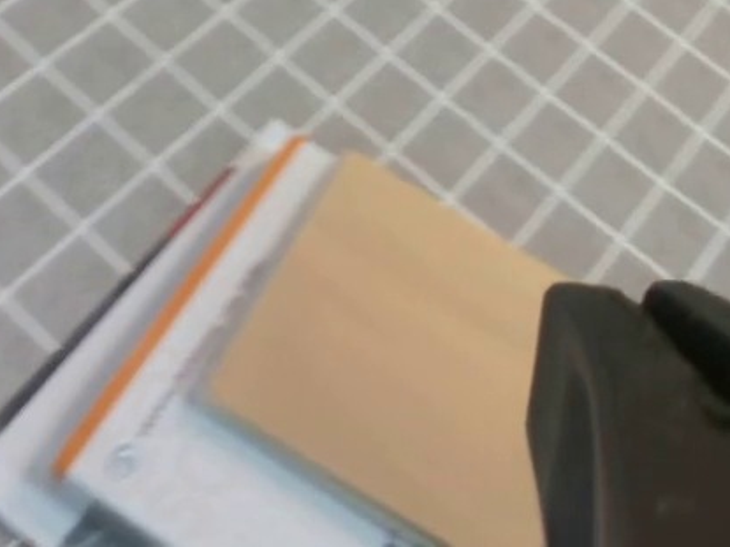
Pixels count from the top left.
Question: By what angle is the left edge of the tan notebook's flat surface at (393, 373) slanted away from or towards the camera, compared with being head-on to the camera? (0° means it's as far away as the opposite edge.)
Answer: 19 degrees towards.

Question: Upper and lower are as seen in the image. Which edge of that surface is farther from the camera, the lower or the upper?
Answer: Upper.

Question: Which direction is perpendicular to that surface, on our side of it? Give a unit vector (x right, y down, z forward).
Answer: x=0.29, y=-0.40, z=-0.87

